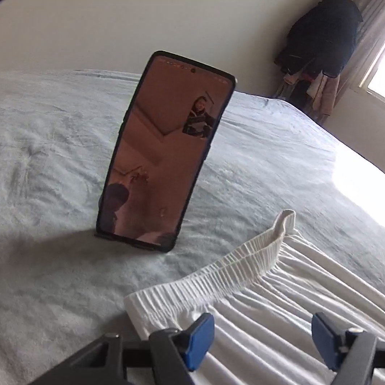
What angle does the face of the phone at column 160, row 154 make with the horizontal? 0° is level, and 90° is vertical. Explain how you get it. Normal (right, down, forward): x=0.06, y=0.23, z=-0.97
Up: x=0.29, y=-0.82, z=-0.49
Result: 72 degrees.
